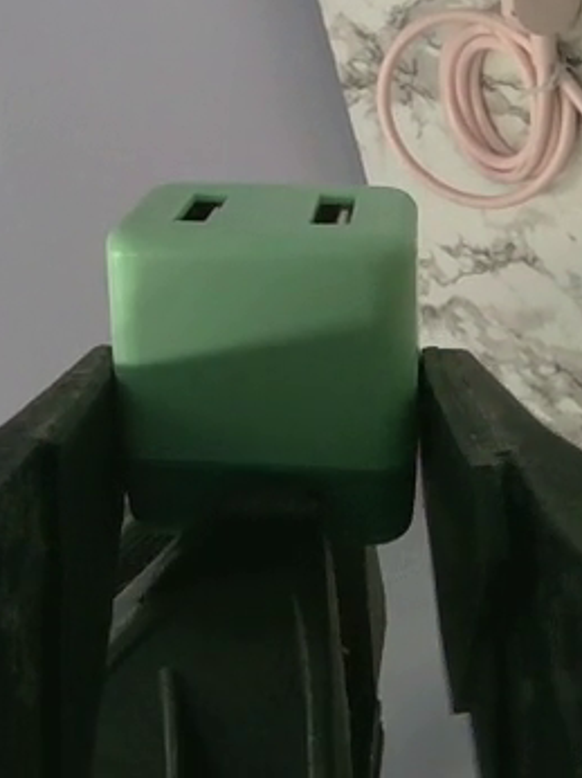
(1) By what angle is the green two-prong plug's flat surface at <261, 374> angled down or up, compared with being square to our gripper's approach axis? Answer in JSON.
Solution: {"direction": "up", "degrees": 36}
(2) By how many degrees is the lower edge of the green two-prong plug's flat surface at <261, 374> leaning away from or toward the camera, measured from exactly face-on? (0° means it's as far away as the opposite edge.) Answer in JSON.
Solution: {"direction": "away", "degrees": 22}
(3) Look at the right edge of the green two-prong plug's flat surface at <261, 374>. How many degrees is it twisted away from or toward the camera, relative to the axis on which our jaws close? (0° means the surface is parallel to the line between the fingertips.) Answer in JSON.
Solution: {"direction": "toward", "degrees": 4}
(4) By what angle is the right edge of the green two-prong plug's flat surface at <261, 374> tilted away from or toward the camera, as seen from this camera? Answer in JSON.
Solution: {"direction": "toward", "degrees": 7}
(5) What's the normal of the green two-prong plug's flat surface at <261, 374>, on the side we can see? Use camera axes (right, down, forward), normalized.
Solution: x=-0.09, y=0.39, z=-0.92
